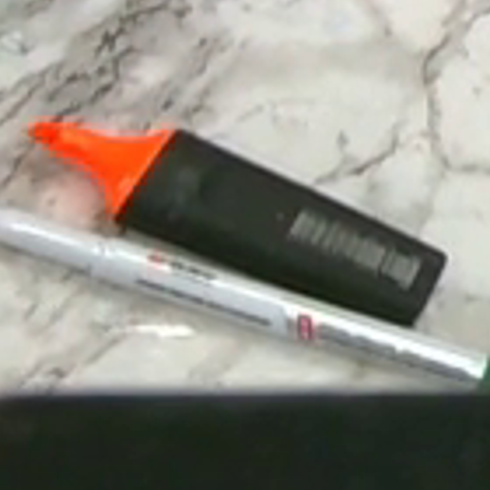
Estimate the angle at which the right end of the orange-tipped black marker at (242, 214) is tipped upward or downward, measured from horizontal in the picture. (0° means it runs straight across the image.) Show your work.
Ends: right (427, 296); left (35, 124)
Result: 24 deg down
